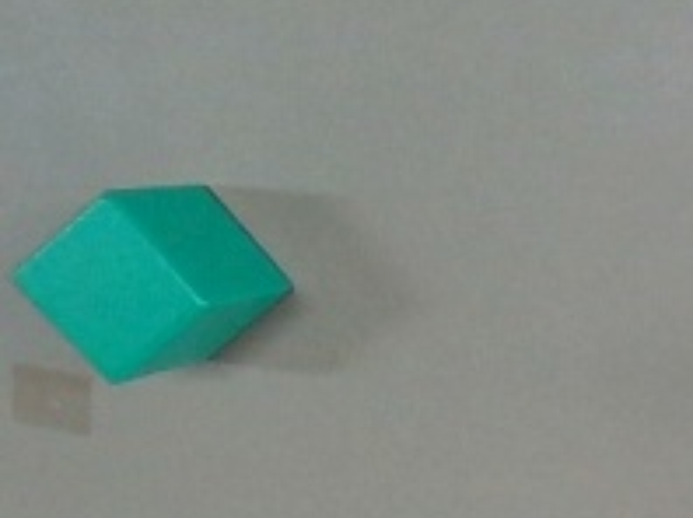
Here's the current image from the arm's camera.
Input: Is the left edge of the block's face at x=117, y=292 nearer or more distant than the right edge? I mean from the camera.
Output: more distant
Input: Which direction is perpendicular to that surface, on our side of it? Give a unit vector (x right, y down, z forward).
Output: x=-0.49, y=0.12, z=-0.86
